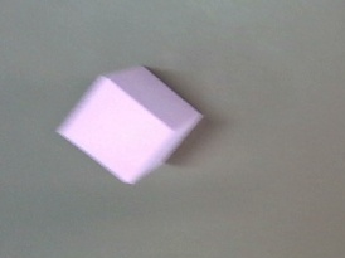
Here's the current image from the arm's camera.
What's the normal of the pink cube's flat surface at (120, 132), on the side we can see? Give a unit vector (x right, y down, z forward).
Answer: [-0.38, 0.24, -0.89]
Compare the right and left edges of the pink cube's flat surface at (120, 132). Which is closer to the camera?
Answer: right
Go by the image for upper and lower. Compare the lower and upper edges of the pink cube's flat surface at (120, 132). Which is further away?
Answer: lower
